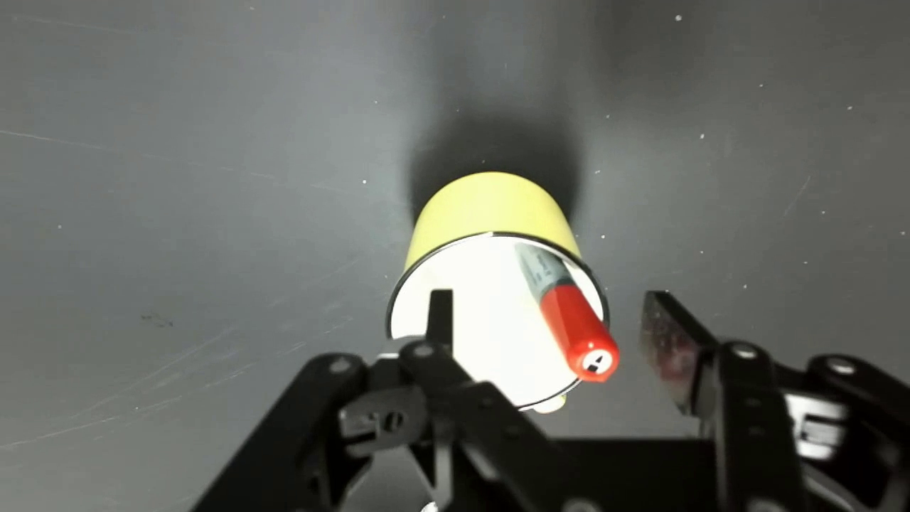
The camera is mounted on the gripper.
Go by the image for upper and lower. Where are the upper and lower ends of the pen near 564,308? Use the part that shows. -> 525,240 and 606,379
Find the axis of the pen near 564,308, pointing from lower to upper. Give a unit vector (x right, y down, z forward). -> x=-0.18, y=-0.53, z=0.83
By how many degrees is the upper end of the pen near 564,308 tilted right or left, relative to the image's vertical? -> 30° left.
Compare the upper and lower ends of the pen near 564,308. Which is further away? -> The upper end.
